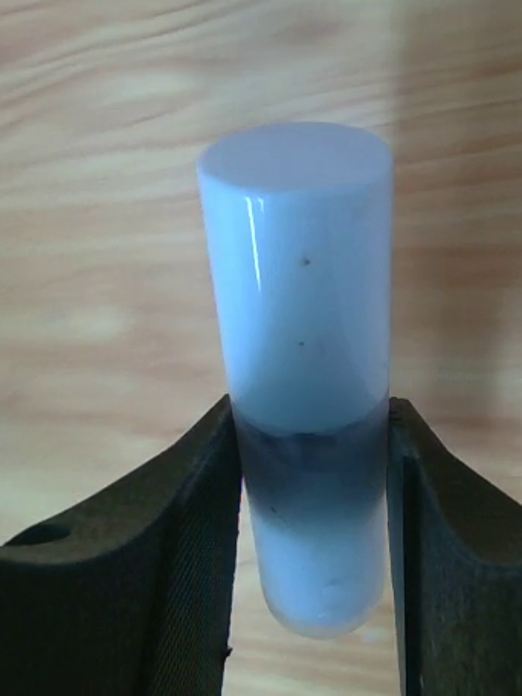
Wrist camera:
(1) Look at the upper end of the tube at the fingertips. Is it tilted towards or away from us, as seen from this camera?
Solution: towards us
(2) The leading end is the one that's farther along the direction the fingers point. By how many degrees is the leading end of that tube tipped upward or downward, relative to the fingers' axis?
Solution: 72° upward
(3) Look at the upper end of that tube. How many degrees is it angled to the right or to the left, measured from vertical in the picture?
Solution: 3° to the left
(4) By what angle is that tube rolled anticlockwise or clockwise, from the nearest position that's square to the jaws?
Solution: 1° anticlockwise
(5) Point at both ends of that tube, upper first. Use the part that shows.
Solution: (x=297, y=123) and (x=326, y=637)
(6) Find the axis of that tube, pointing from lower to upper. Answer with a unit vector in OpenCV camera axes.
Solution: x=-0.09, y=-0.84, z=-0.54
